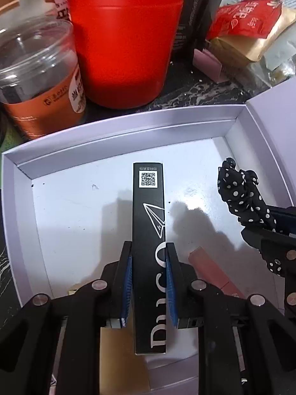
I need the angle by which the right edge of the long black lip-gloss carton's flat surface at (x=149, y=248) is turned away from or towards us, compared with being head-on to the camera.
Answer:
4 degrees away
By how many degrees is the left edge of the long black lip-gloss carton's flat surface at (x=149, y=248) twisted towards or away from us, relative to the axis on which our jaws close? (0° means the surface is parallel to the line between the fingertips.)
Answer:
2 degrees towards
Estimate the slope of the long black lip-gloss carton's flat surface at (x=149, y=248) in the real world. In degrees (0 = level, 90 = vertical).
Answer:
3 degrees
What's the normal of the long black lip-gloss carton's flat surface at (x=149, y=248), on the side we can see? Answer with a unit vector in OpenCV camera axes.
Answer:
x=0.06, y=-0.21, z=-0.98
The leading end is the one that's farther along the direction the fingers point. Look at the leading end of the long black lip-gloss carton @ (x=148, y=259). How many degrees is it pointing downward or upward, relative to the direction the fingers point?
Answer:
62 degrees up
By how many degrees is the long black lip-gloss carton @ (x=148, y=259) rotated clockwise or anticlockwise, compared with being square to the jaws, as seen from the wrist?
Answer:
1 degree anticlockwise
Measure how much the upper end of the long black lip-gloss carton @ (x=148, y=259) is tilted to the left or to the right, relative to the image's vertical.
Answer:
0 degrees
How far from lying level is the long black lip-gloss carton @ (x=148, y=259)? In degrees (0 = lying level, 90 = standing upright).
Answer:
2 degrees
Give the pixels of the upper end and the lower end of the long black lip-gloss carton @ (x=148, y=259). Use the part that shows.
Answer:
(x=147, y=162) and (x=149, y=354)
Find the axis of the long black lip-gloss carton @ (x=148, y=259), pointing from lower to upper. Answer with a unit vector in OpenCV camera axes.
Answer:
x=-0.01, y=-0.98, z=0.21
